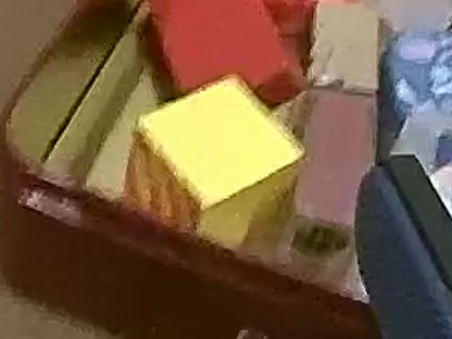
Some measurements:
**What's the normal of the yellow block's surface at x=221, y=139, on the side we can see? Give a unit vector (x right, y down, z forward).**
x=0.12, y=-0.56, z=-0.82

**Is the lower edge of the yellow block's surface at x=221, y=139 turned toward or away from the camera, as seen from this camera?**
Toward the camera

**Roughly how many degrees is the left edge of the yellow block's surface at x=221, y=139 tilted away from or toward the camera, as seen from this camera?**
Toward the camera by 8 degrees

